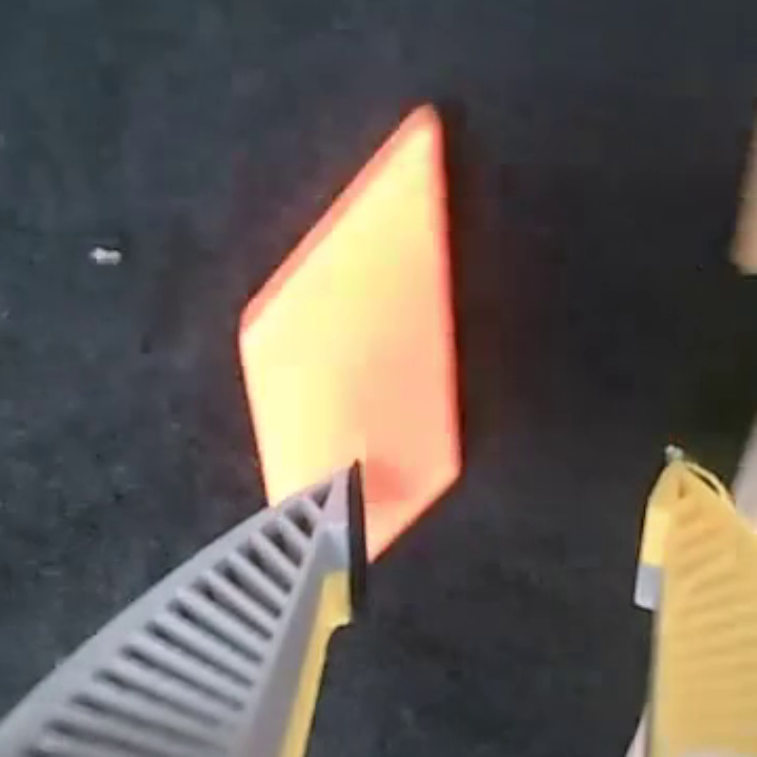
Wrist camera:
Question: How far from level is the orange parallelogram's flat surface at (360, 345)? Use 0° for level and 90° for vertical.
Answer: 0°

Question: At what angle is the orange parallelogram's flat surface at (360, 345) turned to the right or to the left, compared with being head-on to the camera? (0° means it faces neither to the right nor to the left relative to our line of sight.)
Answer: to the left by 3°

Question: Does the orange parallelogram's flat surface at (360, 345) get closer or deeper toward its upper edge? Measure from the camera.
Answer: closer

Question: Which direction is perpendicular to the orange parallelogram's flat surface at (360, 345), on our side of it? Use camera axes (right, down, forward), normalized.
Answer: x=-0.03, y=0.46, z=-0.89

